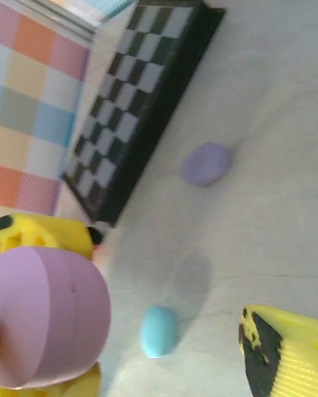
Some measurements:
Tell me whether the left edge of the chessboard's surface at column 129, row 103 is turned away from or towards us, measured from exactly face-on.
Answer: away
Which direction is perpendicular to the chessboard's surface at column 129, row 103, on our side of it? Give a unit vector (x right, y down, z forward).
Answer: (-0.72, -0.20, -0.67)
